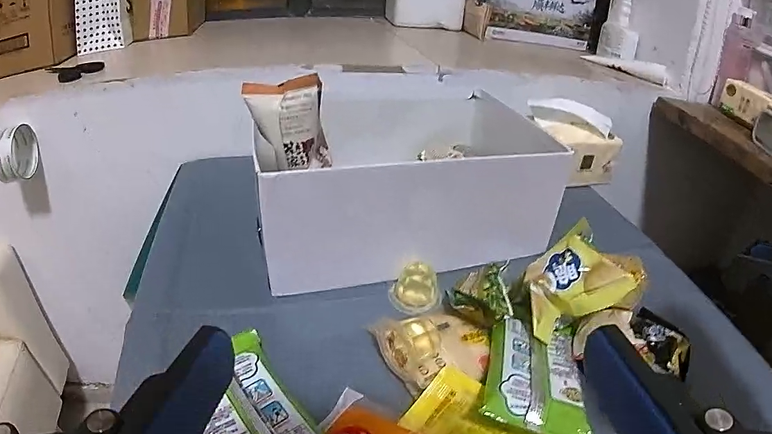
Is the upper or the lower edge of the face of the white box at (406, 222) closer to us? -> Upper.
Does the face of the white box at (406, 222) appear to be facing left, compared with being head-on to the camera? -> No.
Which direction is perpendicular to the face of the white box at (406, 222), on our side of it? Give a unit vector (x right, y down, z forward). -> [0.29, 0.55, -0.78]
